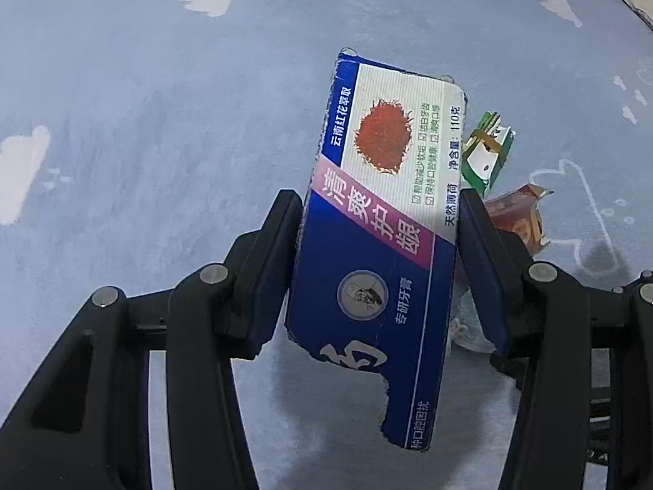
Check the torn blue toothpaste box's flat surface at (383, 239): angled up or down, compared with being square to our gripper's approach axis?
up
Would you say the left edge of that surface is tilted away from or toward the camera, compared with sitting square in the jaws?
toward the camera
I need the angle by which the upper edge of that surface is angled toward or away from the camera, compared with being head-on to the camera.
8 degrees away from the camera
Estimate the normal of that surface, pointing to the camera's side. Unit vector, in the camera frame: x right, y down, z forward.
(0.06, -0.11, -0.99)
